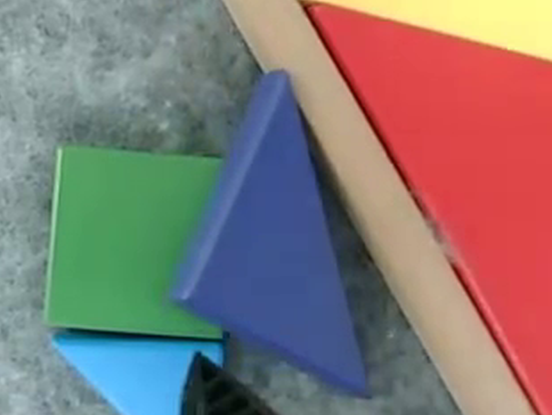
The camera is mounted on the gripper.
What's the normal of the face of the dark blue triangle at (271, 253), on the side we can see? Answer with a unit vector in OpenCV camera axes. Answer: x=0.50, y=-0.10, z=-0.86
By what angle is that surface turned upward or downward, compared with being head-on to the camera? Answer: Up by 3 deg
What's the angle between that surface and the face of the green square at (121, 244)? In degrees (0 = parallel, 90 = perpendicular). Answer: 13 deg
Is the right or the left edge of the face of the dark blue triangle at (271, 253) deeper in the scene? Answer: Right
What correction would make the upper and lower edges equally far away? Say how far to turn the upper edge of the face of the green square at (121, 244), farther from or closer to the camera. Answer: Turn it closer to the camera by 7 deg
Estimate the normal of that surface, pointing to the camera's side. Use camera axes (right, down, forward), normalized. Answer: x=0.29, y=-0.16, z=-0.94
